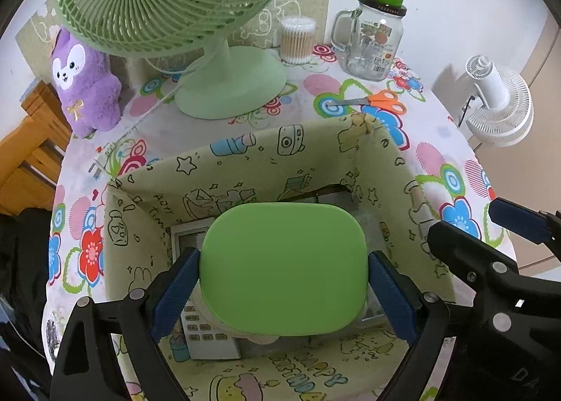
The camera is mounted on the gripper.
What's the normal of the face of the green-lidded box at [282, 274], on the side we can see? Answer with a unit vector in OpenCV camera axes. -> x=-0.02, y=-0.31, z=-0.95
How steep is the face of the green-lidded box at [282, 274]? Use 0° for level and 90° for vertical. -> 4°
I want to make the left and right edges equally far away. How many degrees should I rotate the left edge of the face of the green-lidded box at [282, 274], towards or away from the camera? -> turn it 1° towards the camera
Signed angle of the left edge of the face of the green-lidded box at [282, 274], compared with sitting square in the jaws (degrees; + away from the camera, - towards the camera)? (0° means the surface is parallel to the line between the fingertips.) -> 1
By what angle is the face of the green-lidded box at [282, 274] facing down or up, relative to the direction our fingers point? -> 36° up
